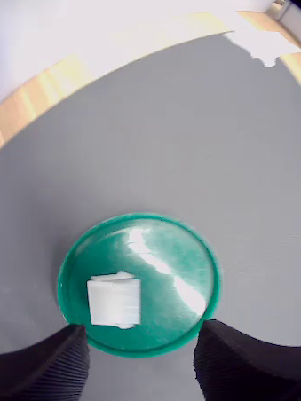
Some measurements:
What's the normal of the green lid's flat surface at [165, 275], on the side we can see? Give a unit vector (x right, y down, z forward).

(0.10, -0.05, -0.99)

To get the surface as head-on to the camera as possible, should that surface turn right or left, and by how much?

turn it 9° left

